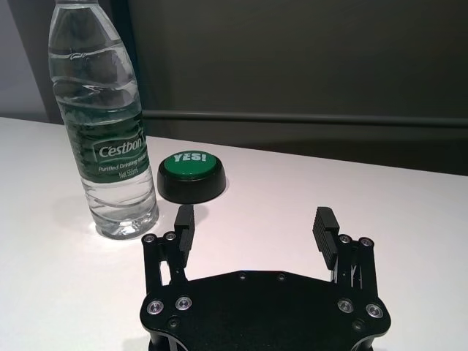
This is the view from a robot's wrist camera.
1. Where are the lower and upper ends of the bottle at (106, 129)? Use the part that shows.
(131, 238) and (77, 0)
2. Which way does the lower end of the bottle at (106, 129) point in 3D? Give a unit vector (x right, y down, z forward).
(0.00, 0.87, 0.49)
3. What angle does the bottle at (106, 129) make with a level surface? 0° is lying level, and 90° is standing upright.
88°.
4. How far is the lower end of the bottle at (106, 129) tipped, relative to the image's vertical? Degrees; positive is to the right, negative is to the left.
13
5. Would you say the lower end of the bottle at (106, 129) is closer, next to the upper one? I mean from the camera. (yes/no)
No.
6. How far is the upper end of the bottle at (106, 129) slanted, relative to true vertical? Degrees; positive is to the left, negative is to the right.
-2
